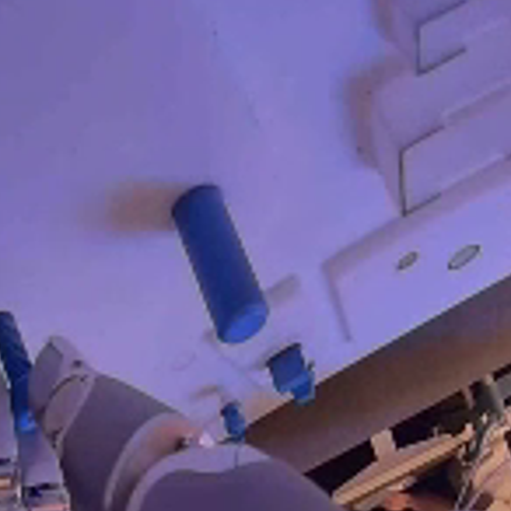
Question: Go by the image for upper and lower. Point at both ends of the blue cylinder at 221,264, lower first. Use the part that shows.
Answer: 249,337 and 192,190

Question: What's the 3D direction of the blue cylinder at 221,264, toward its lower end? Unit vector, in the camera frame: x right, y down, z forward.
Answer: x=0.37, y=0.73, z=-0.57

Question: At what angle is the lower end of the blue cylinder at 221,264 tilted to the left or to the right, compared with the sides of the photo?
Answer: 21 deg to the right.

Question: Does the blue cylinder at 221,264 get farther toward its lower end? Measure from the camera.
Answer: No.

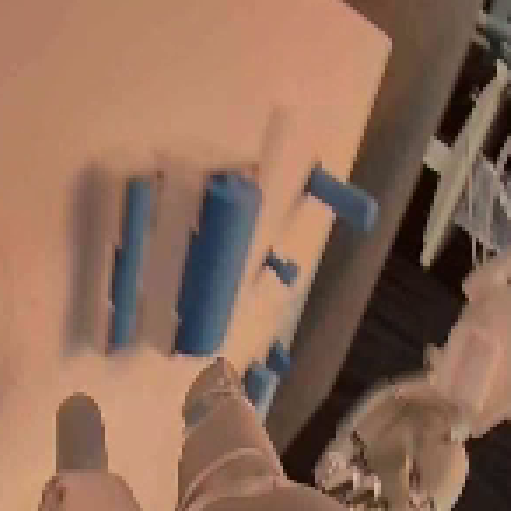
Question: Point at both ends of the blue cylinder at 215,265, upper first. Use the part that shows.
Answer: 237,173 and 194,356

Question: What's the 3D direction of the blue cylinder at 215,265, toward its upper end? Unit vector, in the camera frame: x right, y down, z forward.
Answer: x=0.30, y=-0.86, z=-0.42

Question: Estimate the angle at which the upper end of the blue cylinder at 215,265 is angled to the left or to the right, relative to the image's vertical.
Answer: 13 deg to the right.

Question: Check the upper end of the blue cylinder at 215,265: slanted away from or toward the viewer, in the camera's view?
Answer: Toward the viewer.

